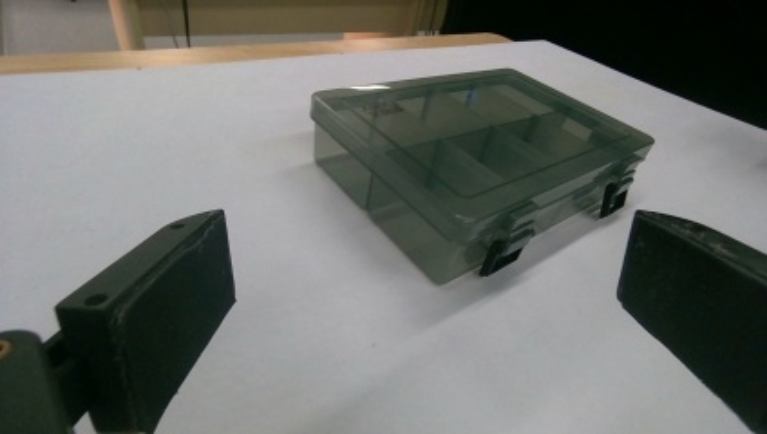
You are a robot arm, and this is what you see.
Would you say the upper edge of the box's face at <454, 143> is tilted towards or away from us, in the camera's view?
Away from us
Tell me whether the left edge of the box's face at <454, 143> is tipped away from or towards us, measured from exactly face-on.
Towards us
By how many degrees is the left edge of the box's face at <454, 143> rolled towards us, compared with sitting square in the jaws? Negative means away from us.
9
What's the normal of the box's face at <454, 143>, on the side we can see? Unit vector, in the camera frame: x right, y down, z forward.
[0.16, -0.78, -0.61]
